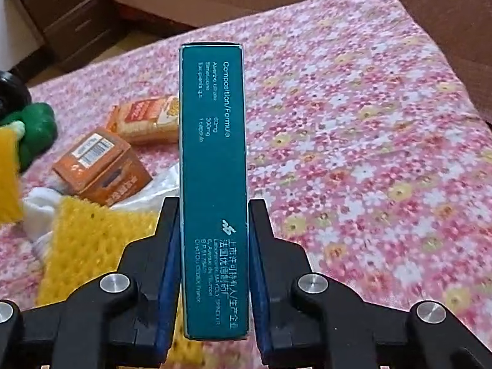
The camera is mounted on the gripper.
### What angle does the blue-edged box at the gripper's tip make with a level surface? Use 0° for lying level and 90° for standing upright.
35 degrees

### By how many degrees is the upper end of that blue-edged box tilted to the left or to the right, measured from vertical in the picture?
left by 1 degree

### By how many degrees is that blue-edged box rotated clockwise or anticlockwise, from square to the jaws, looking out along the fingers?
anticlockwise by 1 degree

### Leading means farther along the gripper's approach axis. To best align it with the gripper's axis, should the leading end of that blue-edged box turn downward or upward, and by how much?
turn it down by 62 degrees

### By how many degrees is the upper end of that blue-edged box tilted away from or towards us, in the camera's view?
away by 1 degree

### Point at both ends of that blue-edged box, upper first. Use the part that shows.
(212,43) and (217,339)

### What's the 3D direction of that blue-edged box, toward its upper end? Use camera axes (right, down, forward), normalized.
[-0.03, -1.00, 0.03]

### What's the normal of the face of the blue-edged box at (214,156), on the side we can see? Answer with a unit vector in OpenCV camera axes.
[0.15, -0.01, -0.99]

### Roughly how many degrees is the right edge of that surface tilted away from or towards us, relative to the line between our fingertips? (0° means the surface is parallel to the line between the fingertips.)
away by 4 degrees

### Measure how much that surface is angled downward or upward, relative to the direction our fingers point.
up by 26 degrees

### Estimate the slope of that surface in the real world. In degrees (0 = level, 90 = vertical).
45 degrees

